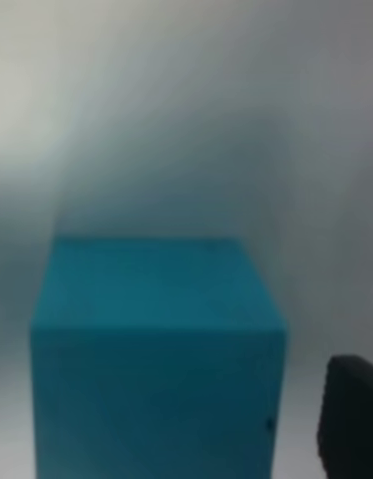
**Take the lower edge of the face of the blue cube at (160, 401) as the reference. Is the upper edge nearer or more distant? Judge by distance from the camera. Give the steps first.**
Normal (right, down, forward): [0.12, 0.25, -0.96]
Result: nearer

